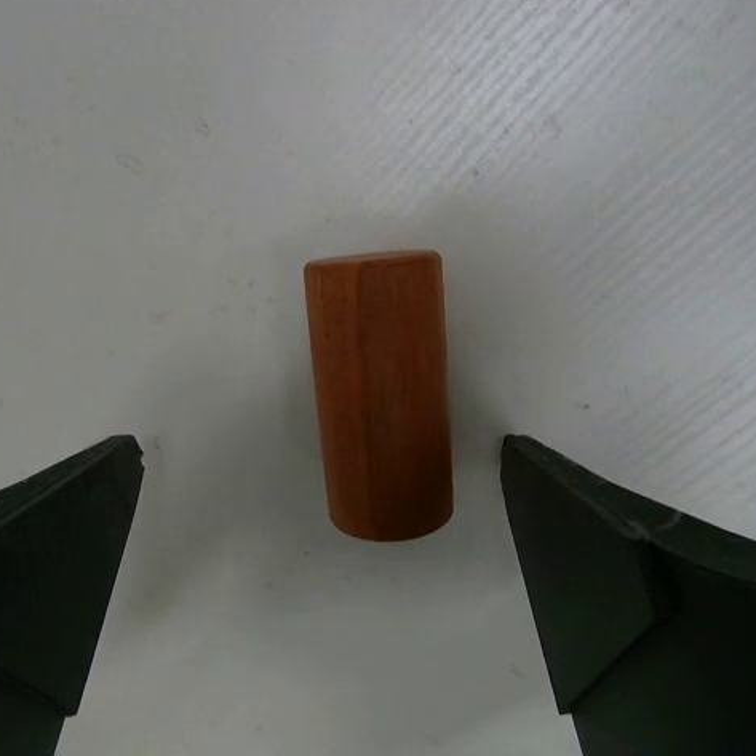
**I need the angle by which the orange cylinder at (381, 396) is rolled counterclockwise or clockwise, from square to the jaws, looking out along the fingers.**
4 deg counterclockwise

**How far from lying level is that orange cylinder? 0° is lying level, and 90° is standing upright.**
1 deg

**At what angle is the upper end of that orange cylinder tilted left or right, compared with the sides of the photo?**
3 deg left

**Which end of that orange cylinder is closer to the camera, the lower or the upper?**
the upper end

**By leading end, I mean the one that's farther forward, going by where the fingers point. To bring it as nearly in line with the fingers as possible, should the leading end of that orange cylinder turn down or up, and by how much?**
turn it 55 deg down

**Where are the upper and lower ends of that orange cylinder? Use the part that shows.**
(374, 252) and (389, 541)

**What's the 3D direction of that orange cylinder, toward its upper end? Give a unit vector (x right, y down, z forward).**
x=-0.05, y=-0.96, z=-0.28

